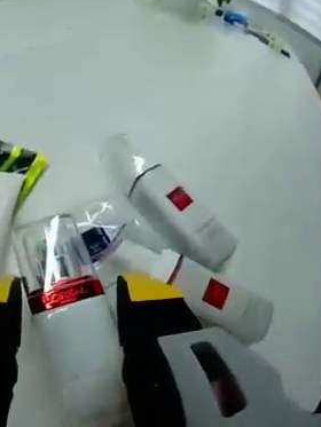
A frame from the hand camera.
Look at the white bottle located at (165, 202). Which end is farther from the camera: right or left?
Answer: left
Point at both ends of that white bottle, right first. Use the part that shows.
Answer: (224, 263) and (102, 144)
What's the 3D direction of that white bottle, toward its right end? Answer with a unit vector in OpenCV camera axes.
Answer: [0.69, 0.68, -0.26]
